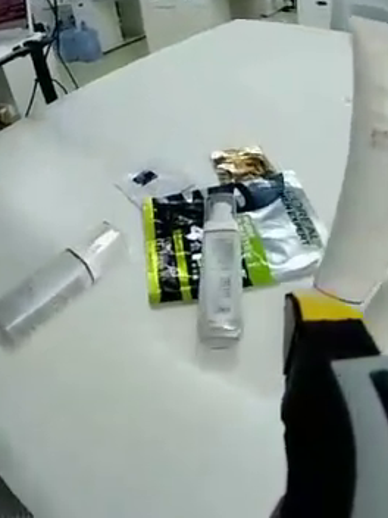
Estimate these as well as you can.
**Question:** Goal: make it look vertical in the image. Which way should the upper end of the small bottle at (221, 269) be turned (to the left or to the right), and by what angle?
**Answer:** 0 degrees

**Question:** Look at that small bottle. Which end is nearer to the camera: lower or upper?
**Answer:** The lower end

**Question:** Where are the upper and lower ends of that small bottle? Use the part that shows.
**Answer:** (219, 192) and (218, 346)

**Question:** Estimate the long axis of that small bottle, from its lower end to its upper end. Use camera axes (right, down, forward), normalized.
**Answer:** [0.04, -0.80, 0.59]

